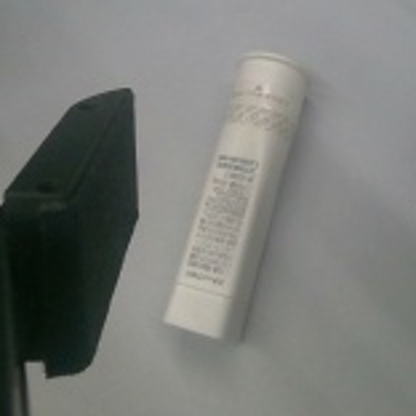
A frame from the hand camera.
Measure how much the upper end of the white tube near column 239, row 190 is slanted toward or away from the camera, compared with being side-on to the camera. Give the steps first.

Ends: upper column 277, row 55; lower column 198, row 333
Axis, lower to upper (right, down, forward): (0.29, -0.94, 0.17)
Result: away from the camera by 13°

